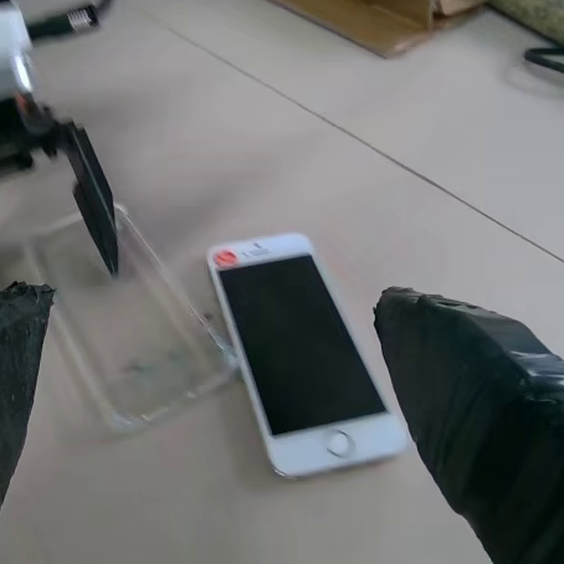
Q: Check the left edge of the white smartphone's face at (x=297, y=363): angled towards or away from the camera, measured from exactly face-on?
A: towards
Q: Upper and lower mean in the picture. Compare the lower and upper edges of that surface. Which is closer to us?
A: lower
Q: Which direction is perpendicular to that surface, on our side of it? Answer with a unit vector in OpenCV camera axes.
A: [0.14, -0.60, -0.79]
